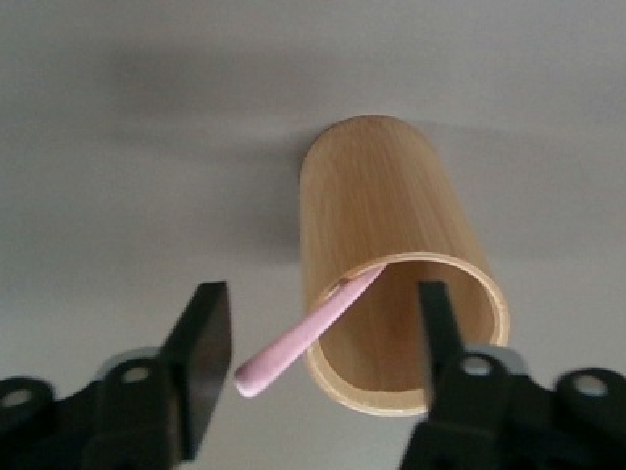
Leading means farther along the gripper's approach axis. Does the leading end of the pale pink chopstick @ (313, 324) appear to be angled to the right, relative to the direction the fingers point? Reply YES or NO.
YES
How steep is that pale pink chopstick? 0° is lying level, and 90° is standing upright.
51°
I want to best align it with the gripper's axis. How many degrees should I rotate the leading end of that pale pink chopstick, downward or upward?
Turn it downward by 11°
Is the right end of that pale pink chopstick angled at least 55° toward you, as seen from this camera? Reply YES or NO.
NO
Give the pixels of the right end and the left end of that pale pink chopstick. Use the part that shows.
(382, 263) and (239, 391)
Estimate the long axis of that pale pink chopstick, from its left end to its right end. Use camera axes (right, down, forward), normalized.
(0.62, -0.42, 0.66)
